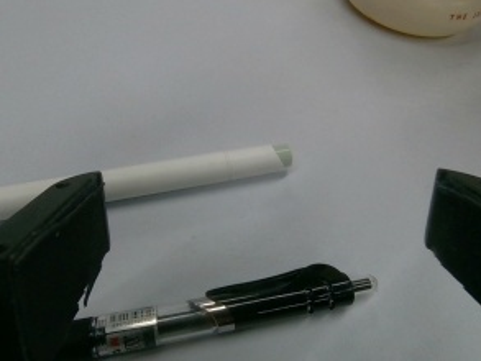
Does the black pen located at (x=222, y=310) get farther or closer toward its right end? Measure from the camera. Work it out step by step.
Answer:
Ends: right (x=373, y=275); left (x=58, y=348)
Axis, left to right (right, down, forward): x=0.96, y=-0.14, z=0.26
Result: farther
